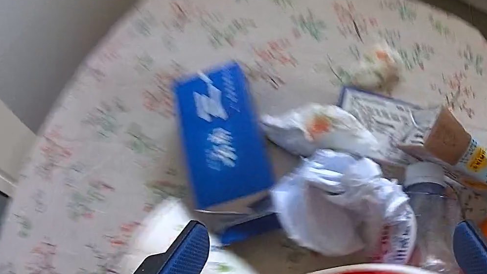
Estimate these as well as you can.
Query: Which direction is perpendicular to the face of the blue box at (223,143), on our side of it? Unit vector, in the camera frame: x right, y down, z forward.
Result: [-0.11, -0.39, -0.92]
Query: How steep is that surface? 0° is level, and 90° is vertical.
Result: 6°
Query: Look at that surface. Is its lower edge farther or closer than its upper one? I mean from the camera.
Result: closer
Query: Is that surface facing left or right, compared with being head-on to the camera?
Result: left
